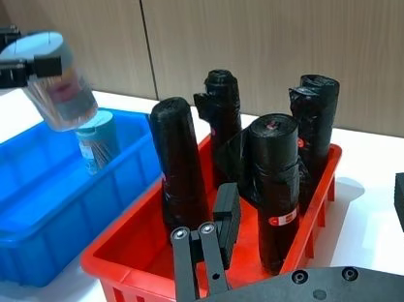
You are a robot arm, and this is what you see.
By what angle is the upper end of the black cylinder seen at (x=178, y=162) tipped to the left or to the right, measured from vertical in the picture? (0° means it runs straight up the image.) to the left by 10 deg
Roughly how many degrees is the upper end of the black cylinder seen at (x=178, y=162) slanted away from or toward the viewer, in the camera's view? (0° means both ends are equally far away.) toward the viewer by 30 deg
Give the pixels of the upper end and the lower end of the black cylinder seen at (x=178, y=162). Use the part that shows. (x=167, y=98) and (x=190, y=230)
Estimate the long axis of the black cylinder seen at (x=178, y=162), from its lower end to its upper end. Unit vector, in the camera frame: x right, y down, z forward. x=-0.15, y=-0.87, z=-0.47
